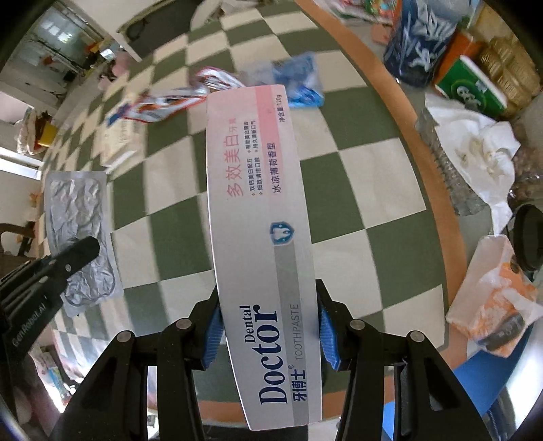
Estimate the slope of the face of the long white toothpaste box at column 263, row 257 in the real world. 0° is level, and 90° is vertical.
11°
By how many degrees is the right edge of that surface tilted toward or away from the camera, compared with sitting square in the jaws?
0°
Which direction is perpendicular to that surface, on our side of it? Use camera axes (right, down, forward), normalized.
(0.02, -0.09, -1.00)
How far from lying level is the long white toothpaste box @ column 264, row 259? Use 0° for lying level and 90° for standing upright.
4°
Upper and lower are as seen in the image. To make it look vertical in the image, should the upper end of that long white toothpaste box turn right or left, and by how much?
Turn it right by 7°
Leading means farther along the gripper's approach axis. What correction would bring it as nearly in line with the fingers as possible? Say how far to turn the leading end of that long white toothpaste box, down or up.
Turn it down by 73°
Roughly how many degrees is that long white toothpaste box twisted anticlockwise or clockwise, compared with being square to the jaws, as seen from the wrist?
Anticlockwise by 7°
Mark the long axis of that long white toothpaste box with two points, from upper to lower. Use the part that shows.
column 246, row 87 and column 285, row 427
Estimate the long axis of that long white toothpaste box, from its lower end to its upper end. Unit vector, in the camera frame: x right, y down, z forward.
(-0.11, -0.99, 0.09)
